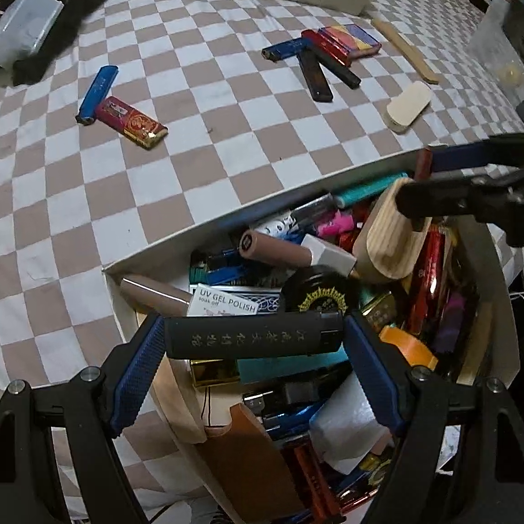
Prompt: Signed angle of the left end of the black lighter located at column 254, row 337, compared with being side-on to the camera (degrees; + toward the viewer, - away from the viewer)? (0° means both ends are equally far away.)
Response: 7

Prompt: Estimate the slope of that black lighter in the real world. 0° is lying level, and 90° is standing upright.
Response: 2°.

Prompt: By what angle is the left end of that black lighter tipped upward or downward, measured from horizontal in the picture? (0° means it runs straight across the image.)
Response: Downward by 3°.

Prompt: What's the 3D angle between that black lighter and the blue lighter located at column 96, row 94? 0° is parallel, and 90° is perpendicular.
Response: 84°.

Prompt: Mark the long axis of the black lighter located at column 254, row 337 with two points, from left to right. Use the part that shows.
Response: column 165, row 339 and column 343, row 329

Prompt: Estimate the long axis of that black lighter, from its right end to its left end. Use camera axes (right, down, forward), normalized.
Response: [-0.99, 0.03, -0.14]

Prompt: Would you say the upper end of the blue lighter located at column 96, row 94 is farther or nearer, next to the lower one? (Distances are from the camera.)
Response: Farther.

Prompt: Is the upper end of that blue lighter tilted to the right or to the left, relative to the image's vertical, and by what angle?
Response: To the right by 27°.

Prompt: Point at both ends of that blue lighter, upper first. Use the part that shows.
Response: column 112, row 64 and column 81, row 124

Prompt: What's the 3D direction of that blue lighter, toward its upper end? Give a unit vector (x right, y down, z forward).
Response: [0.05, -0.98, 0.21]

